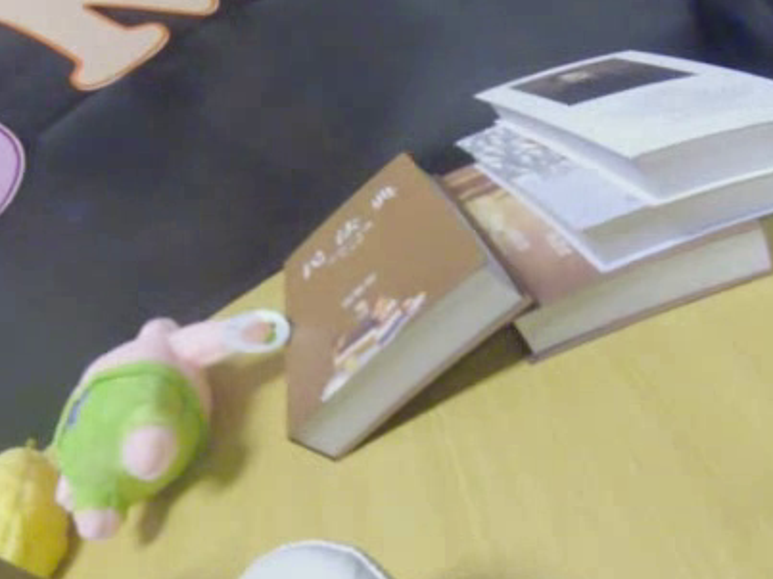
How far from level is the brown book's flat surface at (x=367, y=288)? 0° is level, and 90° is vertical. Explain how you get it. Normal (right, down, forward): (-0.74, -0.55, -0.39)
Up: (-0.54, -0.68, -0.49)
Result: 15°
